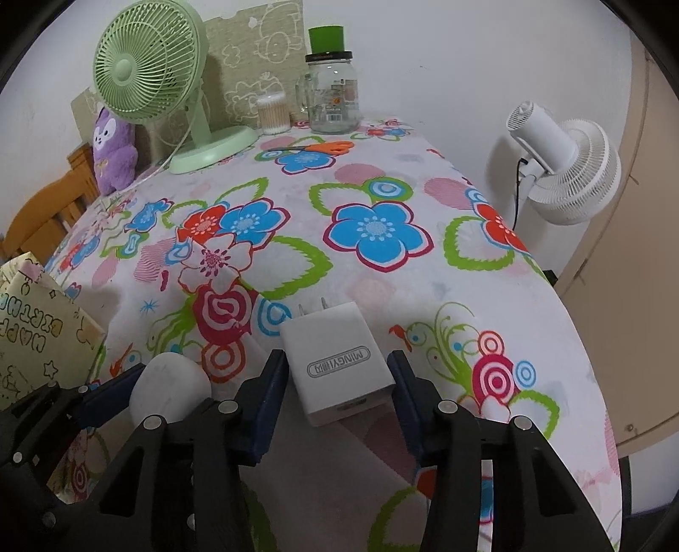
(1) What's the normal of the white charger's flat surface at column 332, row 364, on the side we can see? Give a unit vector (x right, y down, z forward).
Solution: x=-0.07, y=-0.65, z=-0.76
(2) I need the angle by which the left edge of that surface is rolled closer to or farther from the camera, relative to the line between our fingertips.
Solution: Farther from the camera by 4°.
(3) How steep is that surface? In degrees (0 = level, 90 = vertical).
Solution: 2°.
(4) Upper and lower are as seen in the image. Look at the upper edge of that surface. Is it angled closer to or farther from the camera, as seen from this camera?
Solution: Farther from the camera.
